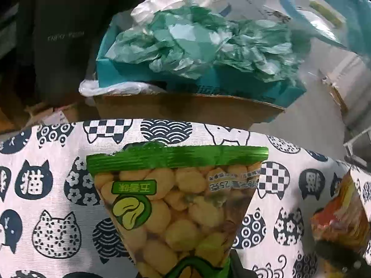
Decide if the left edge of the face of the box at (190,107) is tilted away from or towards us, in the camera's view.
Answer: towards
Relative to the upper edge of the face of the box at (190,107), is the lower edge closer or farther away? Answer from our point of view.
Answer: farther away
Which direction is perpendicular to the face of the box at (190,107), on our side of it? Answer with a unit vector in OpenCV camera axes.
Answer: x=0.13, y=0.85, z=-0.52
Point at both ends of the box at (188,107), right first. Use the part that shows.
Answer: (282,121) and (93,111)
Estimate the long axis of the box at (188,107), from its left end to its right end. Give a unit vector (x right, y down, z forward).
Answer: x=0.97, y=0.01, z=0.26
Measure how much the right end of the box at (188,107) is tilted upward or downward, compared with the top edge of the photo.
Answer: 3° down
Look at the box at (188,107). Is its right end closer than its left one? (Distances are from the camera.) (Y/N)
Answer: N
